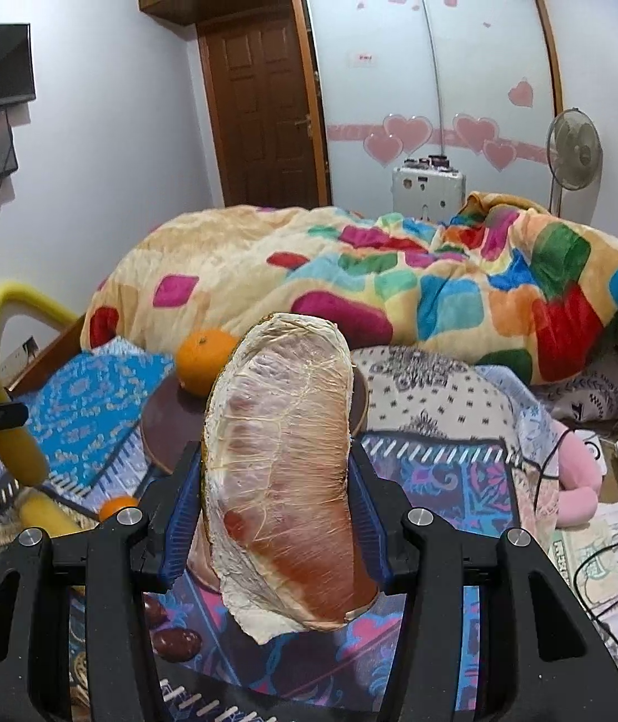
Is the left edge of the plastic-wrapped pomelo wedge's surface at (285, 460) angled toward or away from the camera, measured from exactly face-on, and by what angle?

4 deg toward the camera

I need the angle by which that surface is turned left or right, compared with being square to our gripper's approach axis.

2 deg right

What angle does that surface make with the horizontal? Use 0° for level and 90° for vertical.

35 deg

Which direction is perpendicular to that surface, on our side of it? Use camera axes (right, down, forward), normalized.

[0.13, -0.40, -0.91]

